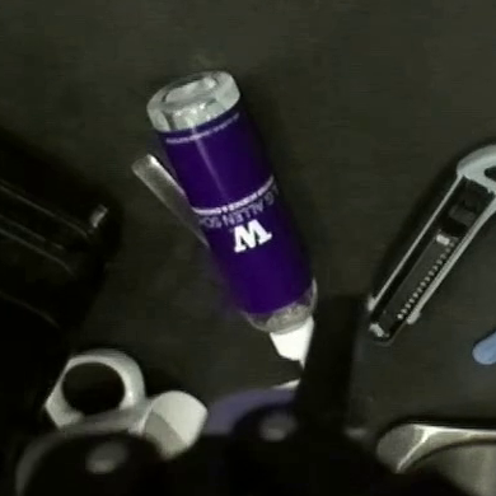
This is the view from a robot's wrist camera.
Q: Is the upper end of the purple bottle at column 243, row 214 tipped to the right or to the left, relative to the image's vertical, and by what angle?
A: 24 degrees to the left
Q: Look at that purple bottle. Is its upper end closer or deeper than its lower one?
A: closer
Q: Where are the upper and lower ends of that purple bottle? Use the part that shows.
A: column 182, row 78 and column 302, row 346
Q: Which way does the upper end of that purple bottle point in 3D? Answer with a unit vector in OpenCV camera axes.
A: [-0.36, -0.81, -0.46]
